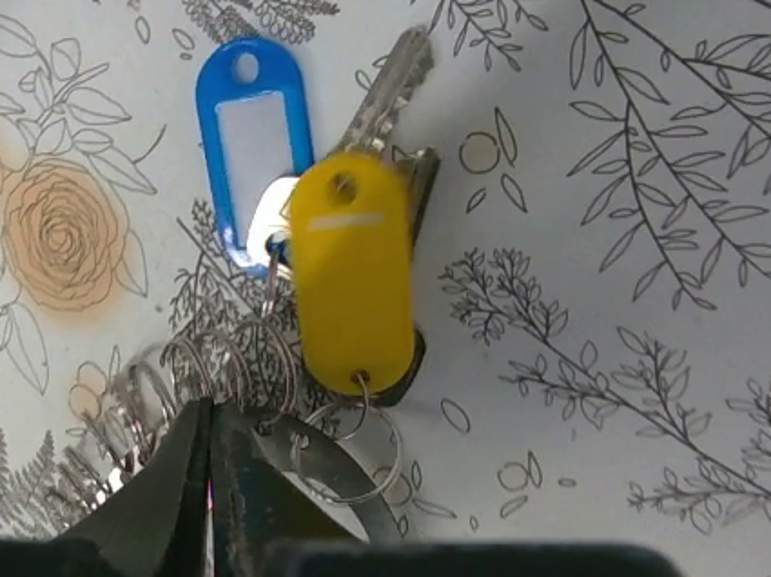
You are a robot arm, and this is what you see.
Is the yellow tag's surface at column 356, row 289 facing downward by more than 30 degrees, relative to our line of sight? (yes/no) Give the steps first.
Normal (right, down, forward): x=-0.06, y=0.31, z=-0.95
Result: No
